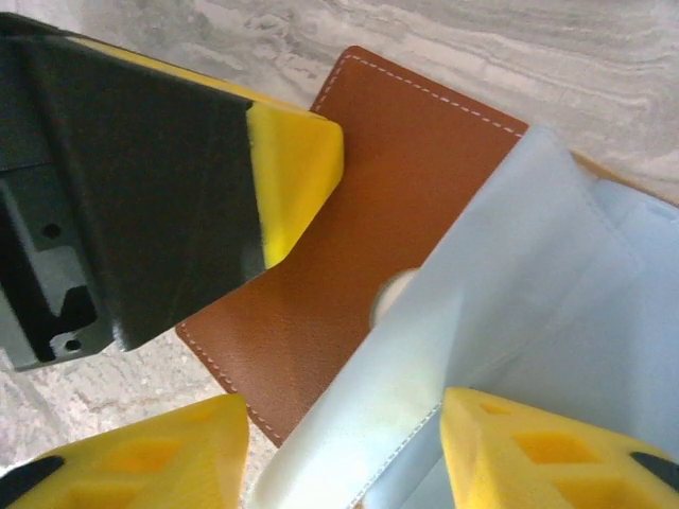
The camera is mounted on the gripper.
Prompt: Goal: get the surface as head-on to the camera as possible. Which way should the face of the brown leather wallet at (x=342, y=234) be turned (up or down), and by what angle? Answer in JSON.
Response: {"turn": "down", "degrees": 6}

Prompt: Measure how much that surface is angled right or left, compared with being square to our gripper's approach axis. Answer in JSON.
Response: {"direction": "left", "degrees": 28}

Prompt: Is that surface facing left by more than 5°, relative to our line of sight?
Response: Yes.

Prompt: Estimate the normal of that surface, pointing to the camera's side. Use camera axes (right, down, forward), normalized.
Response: x=-0.43, y=-0.06, z=-0.90

